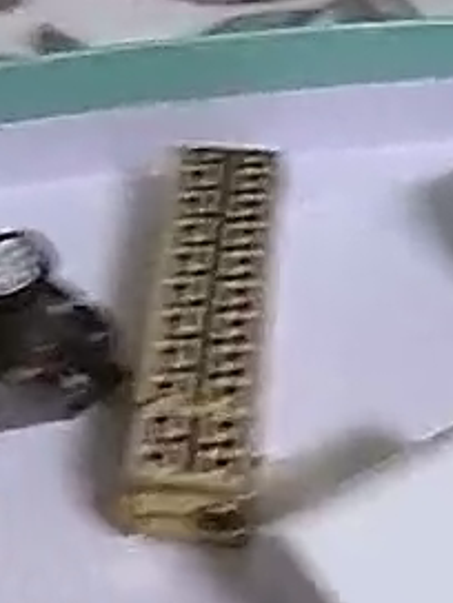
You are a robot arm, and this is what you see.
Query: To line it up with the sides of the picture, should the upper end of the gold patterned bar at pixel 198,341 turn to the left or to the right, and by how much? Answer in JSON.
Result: {"turn": "left", "degrees": 4}
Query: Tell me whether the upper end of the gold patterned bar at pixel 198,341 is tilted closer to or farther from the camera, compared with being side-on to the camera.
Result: farther
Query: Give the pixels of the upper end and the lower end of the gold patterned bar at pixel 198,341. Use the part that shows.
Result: 211,144 and 184,539
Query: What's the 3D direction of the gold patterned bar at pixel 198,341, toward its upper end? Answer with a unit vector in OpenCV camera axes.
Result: x=0.04, y=-0.74, z=0.67
